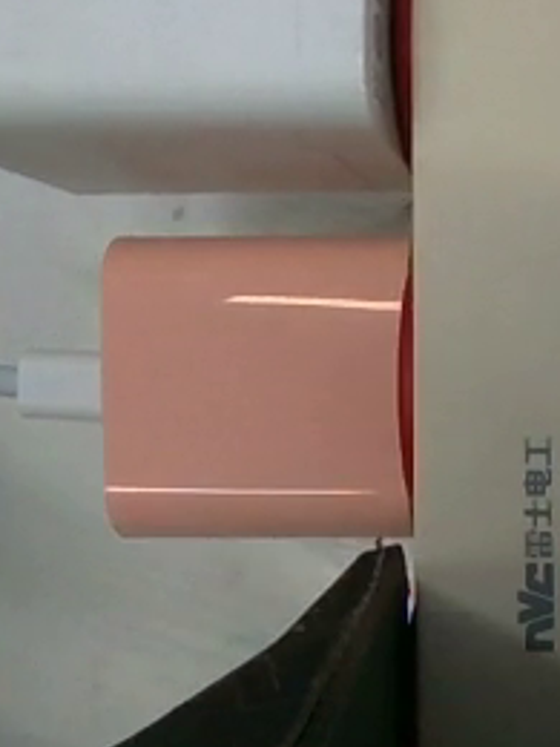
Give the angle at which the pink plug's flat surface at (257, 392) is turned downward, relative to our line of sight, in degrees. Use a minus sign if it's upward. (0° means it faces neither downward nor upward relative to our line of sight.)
-1
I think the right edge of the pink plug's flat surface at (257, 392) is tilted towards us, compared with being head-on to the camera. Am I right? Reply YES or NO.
YES
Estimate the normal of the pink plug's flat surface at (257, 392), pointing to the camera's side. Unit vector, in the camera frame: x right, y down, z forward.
x=-0.28, y=-0.03, z=-0.96
